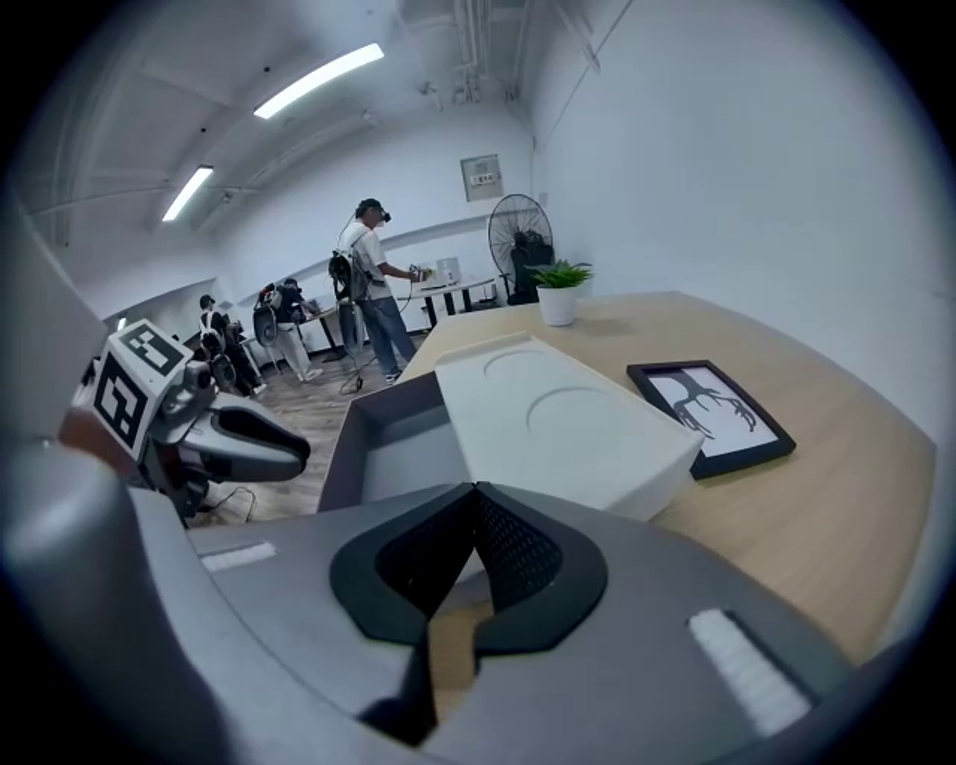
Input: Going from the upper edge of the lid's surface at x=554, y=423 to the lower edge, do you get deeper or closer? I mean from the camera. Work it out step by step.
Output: Normal (right, down, forward): (-0.20, -0.84, -0.50)
Result: closer
